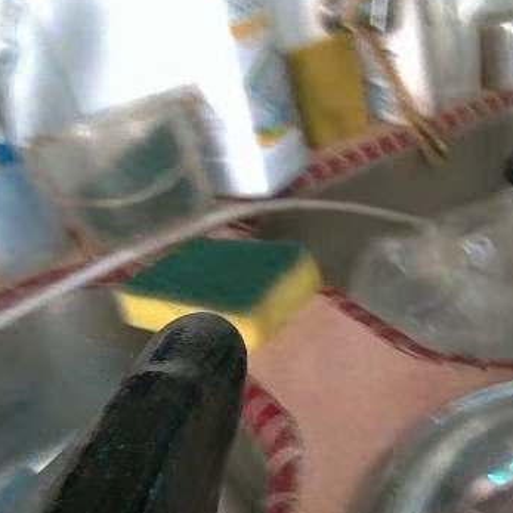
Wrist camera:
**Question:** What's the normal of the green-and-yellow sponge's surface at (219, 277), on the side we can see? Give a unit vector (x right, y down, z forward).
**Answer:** (-0.25, -0.84, -0.48)

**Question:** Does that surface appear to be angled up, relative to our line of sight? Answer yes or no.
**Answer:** Yes

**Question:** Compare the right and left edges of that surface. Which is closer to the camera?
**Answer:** The right edge

